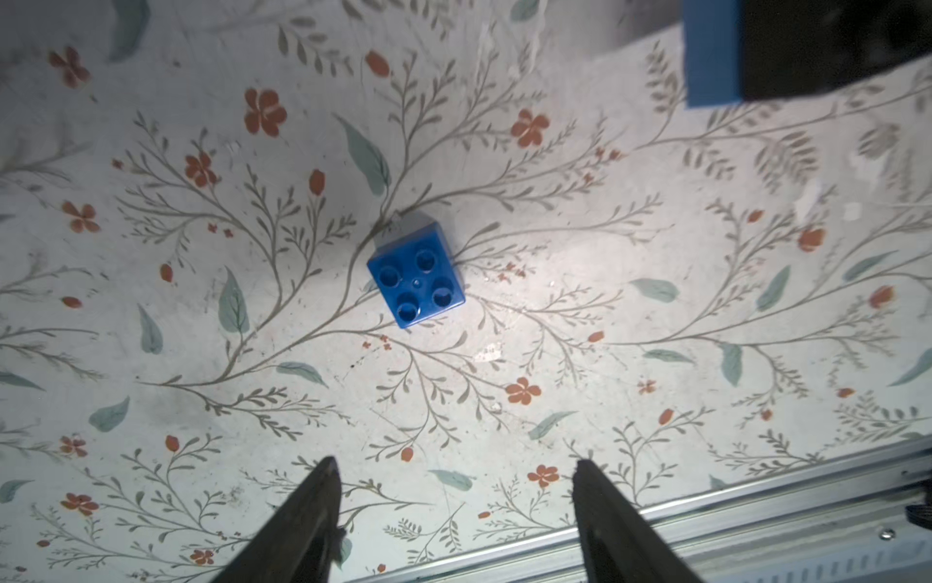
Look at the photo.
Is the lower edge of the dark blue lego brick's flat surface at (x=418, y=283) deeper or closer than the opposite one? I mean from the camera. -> Deeper.
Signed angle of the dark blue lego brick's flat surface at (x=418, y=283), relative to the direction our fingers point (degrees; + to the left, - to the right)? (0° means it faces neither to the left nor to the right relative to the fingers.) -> -2
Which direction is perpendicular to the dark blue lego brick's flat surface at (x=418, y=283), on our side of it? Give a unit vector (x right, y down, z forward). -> [0.03, 0.38, -0.92]
